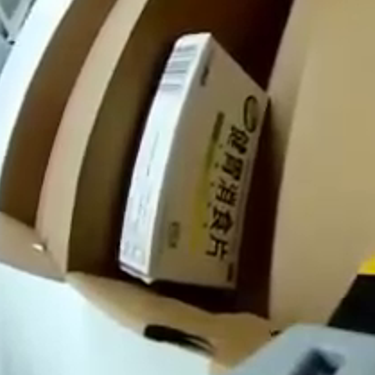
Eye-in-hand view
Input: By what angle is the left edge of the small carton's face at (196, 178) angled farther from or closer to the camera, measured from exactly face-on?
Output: 46° closer to the camera
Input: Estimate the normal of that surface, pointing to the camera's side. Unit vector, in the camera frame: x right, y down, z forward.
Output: [0.70, 0.09, -0.71]
